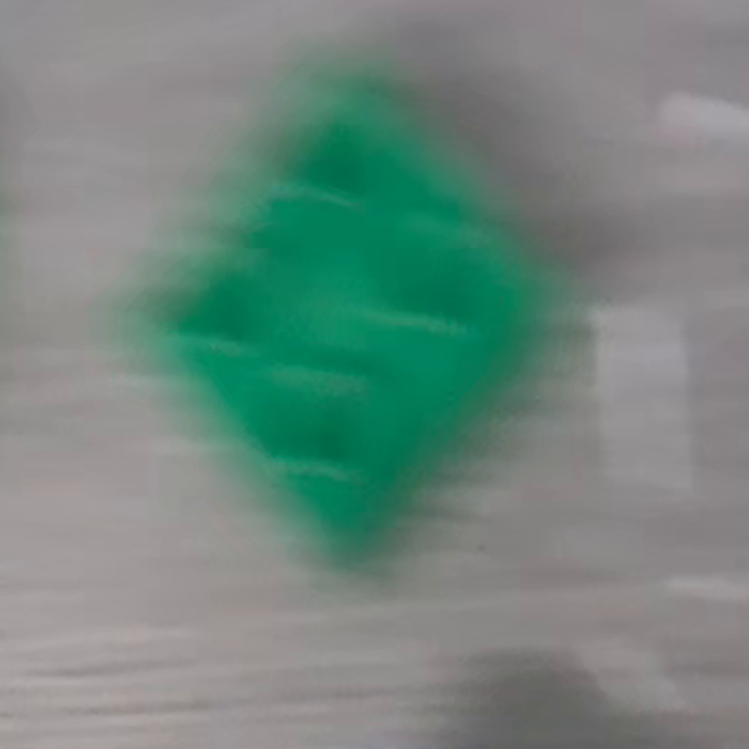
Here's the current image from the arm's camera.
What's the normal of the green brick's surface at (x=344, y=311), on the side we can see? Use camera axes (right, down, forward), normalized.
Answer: x=-0.27, y=-0.30, z=-0.91
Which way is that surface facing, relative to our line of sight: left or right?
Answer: left
